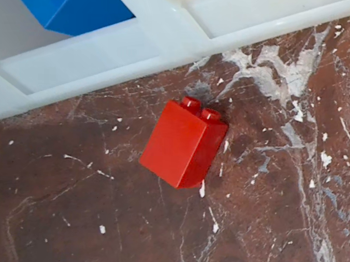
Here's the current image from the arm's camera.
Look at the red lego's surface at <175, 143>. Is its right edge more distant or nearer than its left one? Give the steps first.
Normal (right, down, forward): (-0.74, -0.06, -0.67)
Result: nearer
